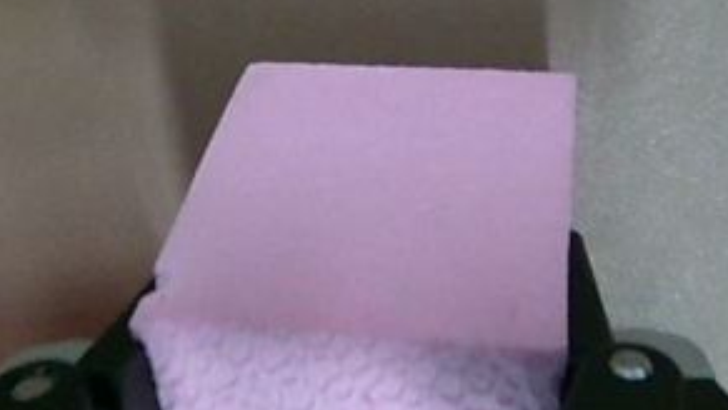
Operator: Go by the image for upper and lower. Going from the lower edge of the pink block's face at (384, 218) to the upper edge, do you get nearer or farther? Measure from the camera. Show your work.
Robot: Normal (right, down, forward): x=-0.06, y=-0.76, z=-0.64
Result: farther
